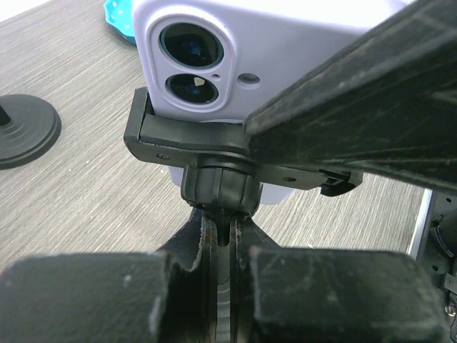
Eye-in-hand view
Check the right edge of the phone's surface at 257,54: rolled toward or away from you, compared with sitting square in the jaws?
Toward me.
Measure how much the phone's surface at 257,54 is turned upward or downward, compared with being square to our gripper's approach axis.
13 degrees downward.
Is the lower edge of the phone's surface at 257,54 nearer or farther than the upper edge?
Farther.
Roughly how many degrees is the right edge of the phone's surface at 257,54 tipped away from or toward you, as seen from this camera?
7 degrees toward me.
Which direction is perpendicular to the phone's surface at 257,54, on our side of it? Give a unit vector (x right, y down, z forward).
(-0.15, 0.88, -0.46)
